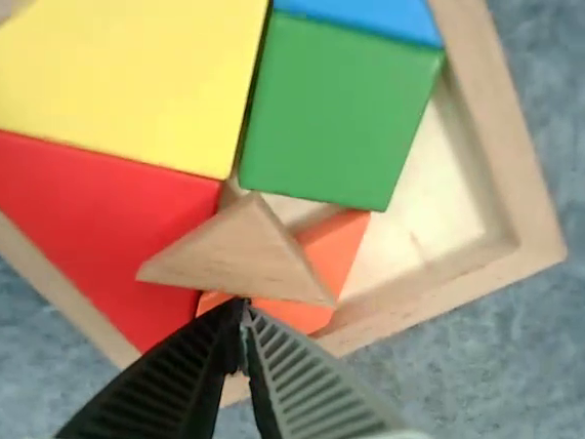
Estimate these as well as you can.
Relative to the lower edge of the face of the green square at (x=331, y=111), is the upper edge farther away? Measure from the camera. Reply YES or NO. NO
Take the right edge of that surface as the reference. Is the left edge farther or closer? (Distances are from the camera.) Closer.
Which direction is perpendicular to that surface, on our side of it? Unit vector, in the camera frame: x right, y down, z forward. (0.07, 0.43, -0.90)
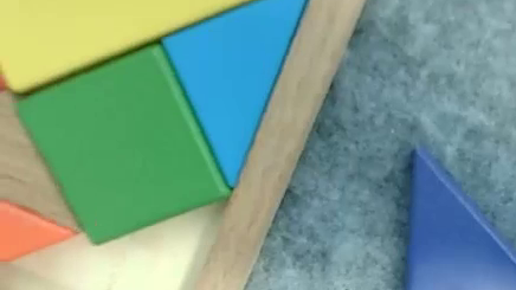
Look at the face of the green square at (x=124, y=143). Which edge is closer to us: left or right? Right.
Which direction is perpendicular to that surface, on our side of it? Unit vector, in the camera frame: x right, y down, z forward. (-0.25, 0.11, -0.96)
